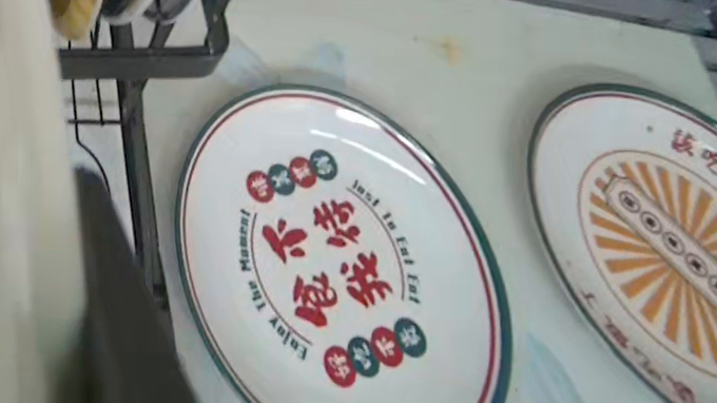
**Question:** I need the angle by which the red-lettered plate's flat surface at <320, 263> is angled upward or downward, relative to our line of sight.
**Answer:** up by 14°

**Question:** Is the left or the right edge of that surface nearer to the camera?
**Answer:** left

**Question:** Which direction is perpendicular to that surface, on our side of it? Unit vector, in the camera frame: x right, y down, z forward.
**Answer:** [0.40, -0.28, -0.87]

